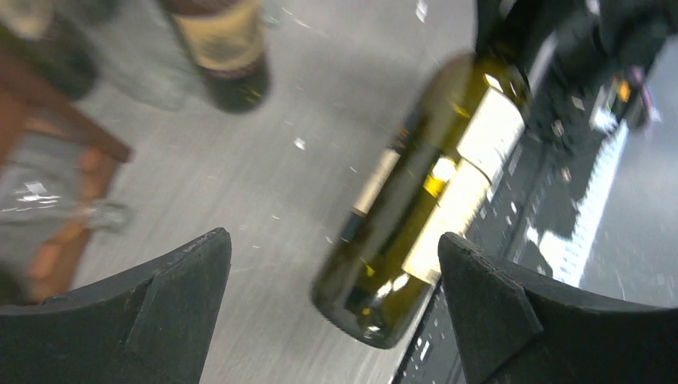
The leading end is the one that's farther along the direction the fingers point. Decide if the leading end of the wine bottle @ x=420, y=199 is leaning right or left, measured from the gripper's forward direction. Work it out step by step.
Ends: upper x=502, y=56; lower x=344, y=331
Axis, lower to upper (right, down, forward): [0.50, -0.87, 0.01]
Fingers: [0.00, -0.76, 0.65]
Result: Right.

